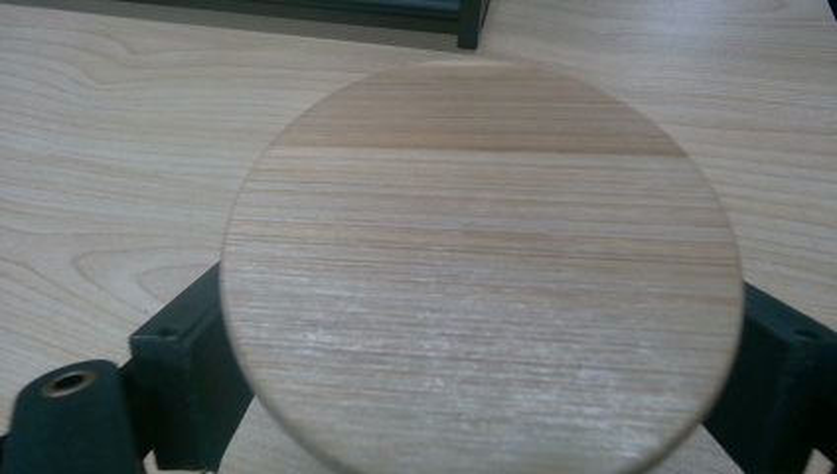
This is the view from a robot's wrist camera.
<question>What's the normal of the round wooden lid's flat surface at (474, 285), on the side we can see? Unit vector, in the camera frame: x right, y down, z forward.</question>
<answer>x=-0.04, y=-0.47, z=-0.88</answer>
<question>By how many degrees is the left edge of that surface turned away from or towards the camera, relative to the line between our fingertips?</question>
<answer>Away from the camera by 3 degrees.</answer>
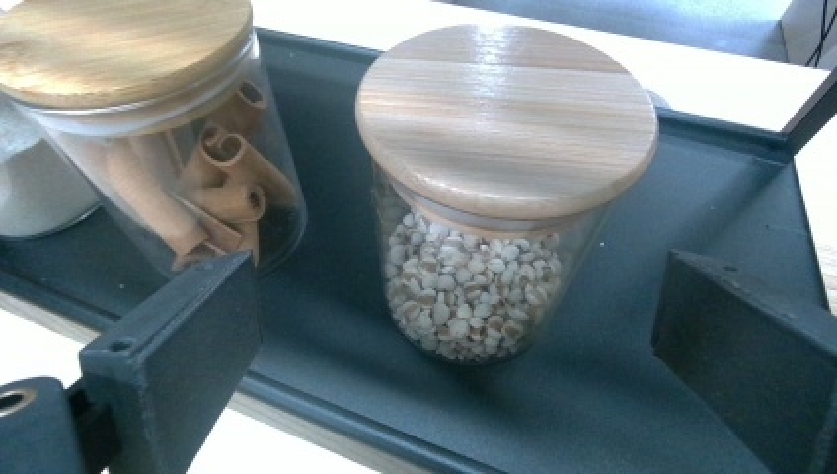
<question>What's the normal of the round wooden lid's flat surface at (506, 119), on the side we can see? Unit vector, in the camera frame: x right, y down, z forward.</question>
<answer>x=0.00, y=-0.59, z=-0.81</answer>
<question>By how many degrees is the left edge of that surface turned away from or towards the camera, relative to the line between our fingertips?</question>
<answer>0 degrees.</answer>
